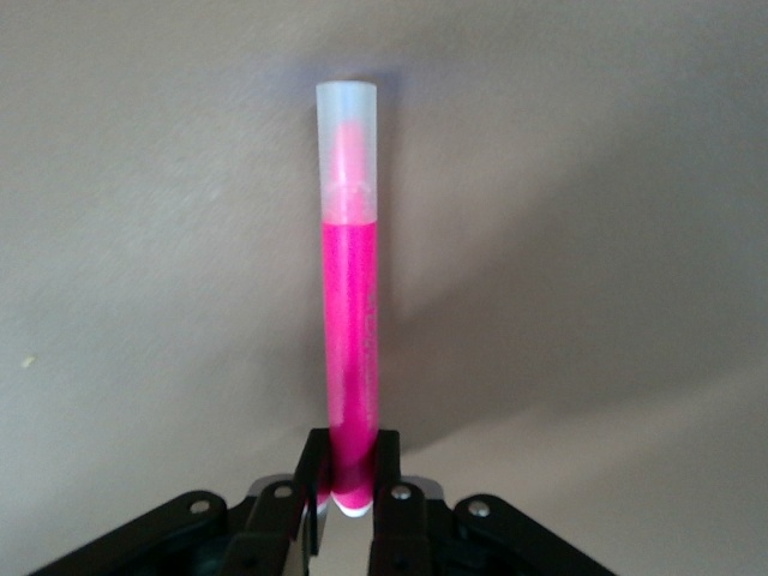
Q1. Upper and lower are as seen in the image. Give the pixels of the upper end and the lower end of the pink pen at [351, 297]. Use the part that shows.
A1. [346, 82] and [356, 515]

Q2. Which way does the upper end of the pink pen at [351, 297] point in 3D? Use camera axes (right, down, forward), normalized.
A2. (0.00, -0.96, -0.26)

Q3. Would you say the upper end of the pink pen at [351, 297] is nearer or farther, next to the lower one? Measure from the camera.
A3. nearer

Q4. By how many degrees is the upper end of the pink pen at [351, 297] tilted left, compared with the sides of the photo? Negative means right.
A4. 1

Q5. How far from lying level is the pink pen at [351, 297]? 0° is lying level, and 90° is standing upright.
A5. 5 degrees

